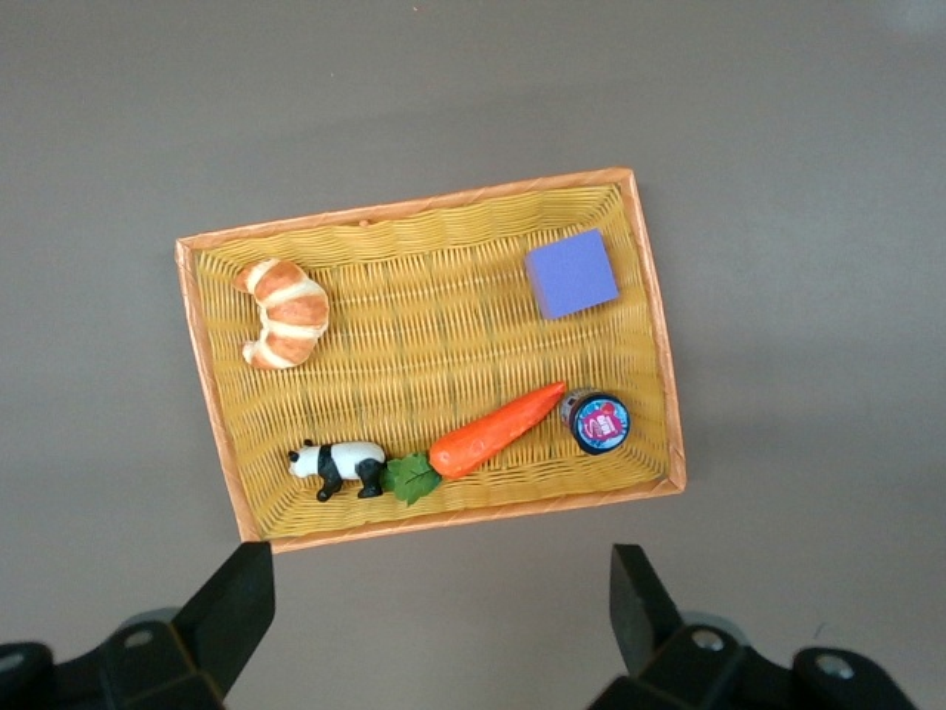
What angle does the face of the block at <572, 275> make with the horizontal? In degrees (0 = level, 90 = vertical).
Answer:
0°
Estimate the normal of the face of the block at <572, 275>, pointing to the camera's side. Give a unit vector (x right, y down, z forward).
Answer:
[-0.01, 0.05, -1.00]
